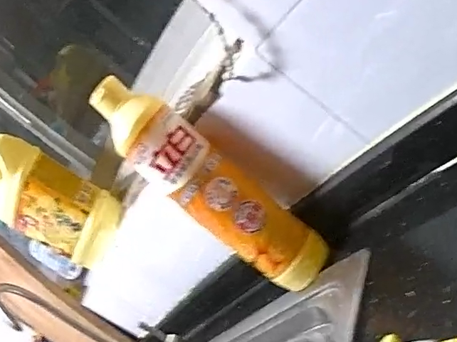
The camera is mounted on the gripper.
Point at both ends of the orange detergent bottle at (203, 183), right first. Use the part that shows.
(317, 275) and (98, 85)
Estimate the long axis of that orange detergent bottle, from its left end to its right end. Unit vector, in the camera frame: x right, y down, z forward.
(0.77, 0.63, 0.06)
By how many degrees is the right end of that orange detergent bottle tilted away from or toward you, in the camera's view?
2 degrees away
